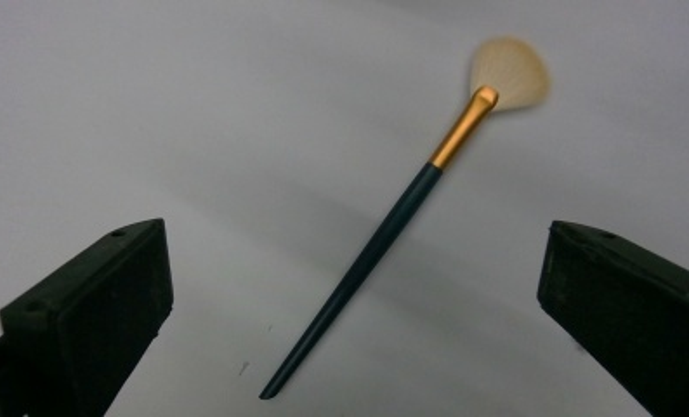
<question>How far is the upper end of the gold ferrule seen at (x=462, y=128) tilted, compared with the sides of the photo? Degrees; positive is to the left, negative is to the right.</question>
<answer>-37</answer>
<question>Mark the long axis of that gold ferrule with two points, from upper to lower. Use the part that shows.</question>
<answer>(x=492, y=88) and (x=434, y=165)</answer>
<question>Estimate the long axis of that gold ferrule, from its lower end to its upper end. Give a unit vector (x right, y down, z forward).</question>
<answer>x=0.60, y=-0.80, z=0.00</answer>
